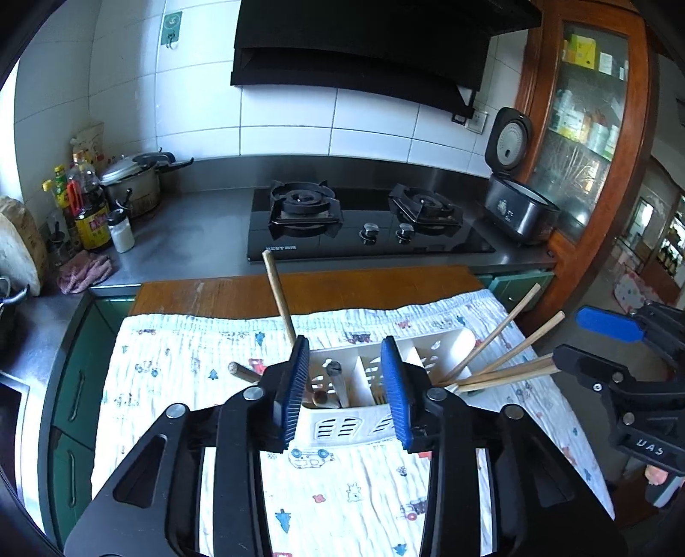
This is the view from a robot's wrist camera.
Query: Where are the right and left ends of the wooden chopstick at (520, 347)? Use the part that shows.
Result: (564, 313) and (474, 377)
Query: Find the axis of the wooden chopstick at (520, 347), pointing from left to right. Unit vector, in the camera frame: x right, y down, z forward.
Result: x=0.38, y=-0.64, z=-0.67
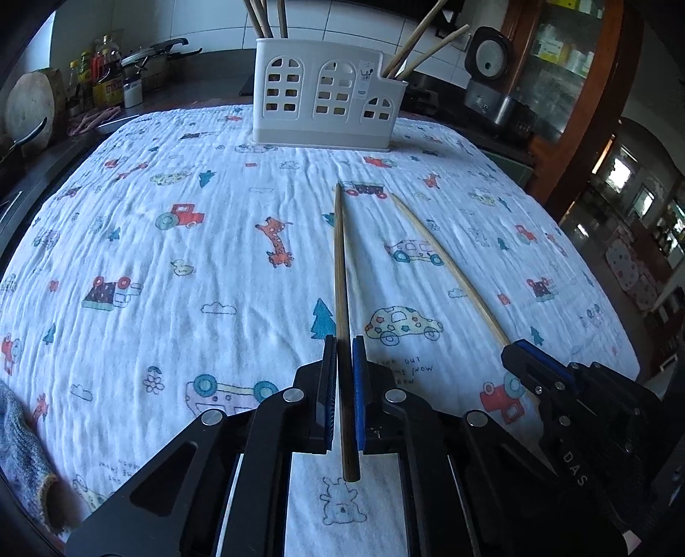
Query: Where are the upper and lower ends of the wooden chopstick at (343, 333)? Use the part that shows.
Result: (337, 182) and (351, 482)
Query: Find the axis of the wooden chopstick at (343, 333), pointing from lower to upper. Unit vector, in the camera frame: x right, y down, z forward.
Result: x=-0.04, y=-0.71, z=0.70
